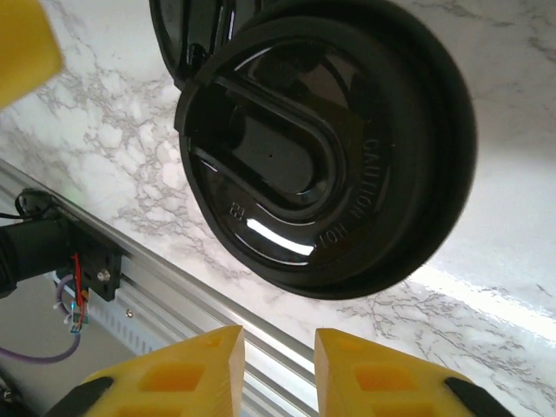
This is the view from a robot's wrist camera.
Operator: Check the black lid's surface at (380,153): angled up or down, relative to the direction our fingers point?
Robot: up
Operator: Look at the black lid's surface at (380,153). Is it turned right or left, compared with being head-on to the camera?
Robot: left
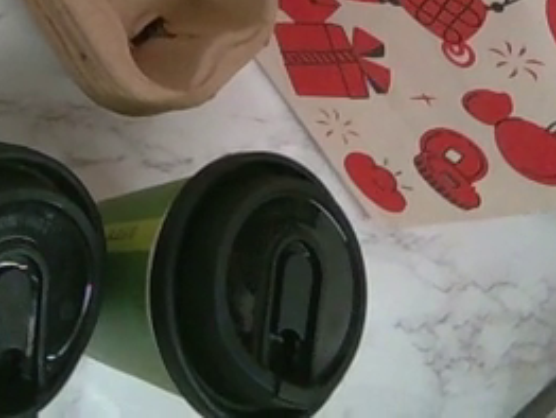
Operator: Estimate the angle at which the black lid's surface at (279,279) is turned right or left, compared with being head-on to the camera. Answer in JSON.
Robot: {"direction": "right", "degrees": 41}
